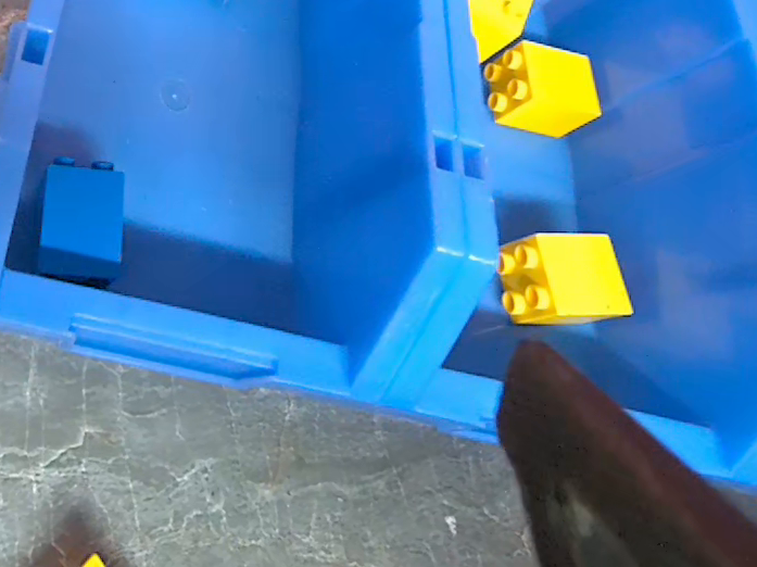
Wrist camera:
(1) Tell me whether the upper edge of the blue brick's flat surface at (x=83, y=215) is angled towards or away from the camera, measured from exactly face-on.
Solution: Away from the camera
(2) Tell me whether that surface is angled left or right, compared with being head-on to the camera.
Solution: Right
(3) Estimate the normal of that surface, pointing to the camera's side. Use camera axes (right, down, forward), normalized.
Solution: [0.50, -0.18, -0.85]
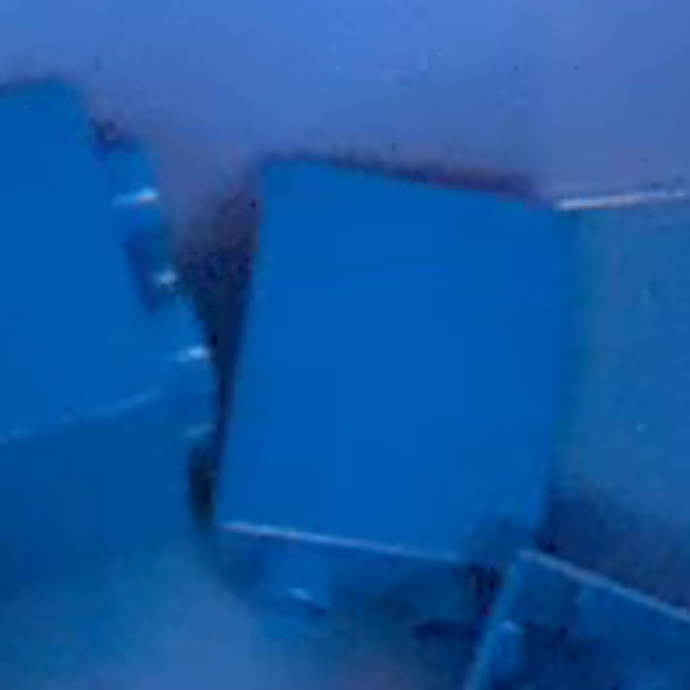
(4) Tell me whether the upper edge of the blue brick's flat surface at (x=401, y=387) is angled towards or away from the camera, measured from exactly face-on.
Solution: Away from the camera
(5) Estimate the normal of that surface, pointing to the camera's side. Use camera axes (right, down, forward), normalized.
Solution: [0.01, -0.37, -0.93]
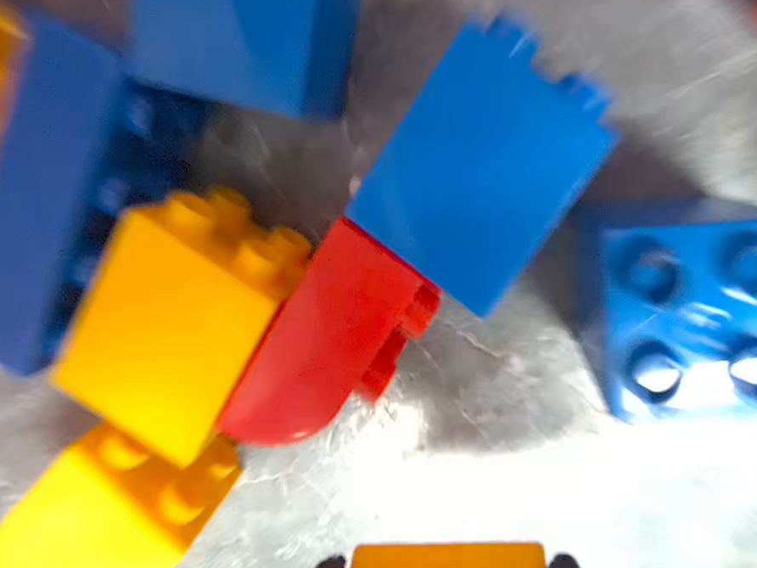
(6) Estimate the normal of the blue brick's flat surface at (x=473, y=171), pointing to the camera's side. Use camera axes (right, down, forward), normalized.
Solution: [-0.18, 0.23, -0.96]
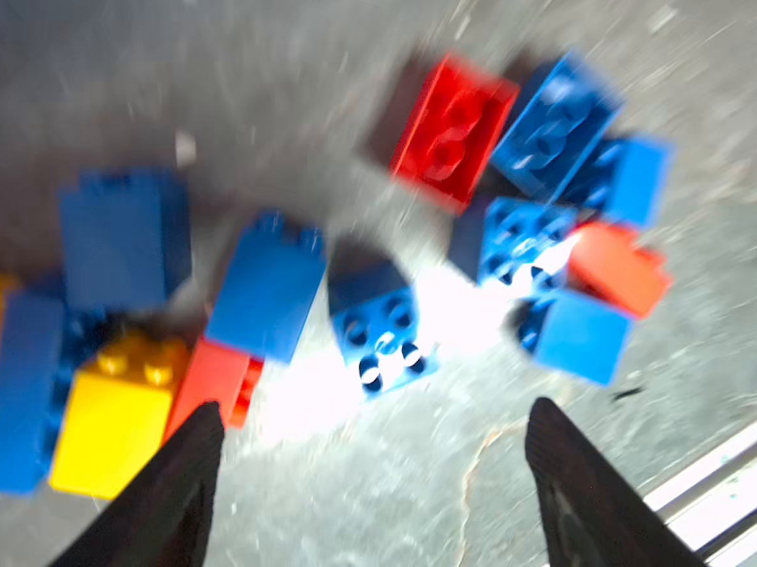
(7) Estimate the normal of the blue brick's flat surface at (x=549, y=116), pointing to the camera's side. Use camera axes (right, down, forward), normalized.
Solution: [0.04, 0.21, -0.98]
